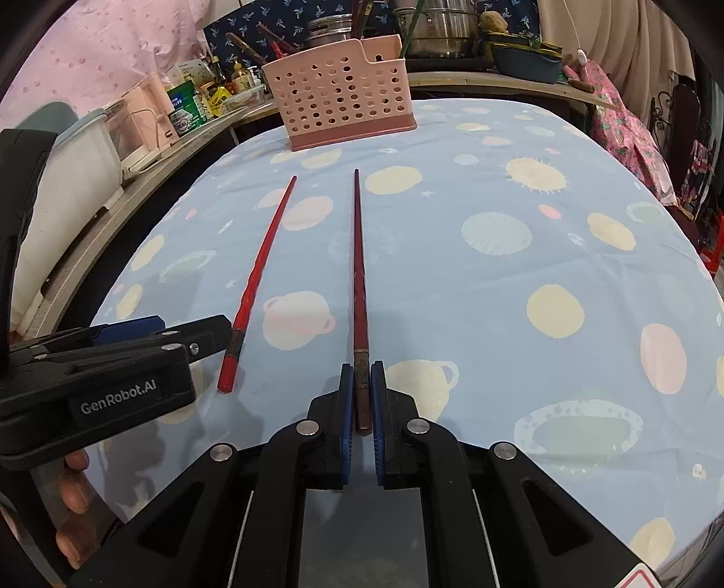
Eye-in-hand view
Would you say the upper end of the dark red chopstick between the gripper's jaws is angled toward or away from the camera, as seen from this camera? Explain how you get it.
Ends: upper (356,169); lower (363,434)
Axis, lower to upper (right, down, forward): (-0.03, -0.75, 0.66)
Result: away from the camera
